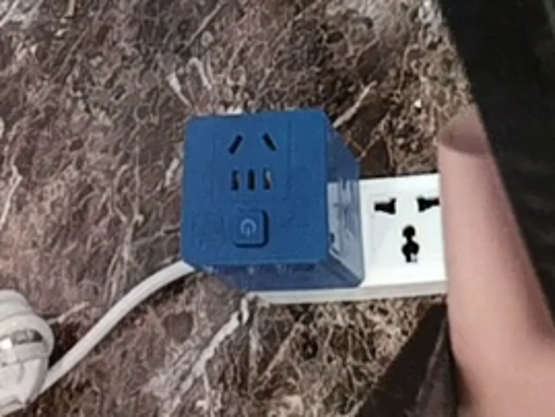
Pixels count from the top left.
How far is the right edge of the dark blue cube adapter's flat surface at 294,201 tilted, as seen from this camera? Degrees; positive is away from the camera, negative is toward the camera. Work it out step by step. Normal (right, down, forward): x=-0.32, y=-0.26, z=-0.91
Result: -18
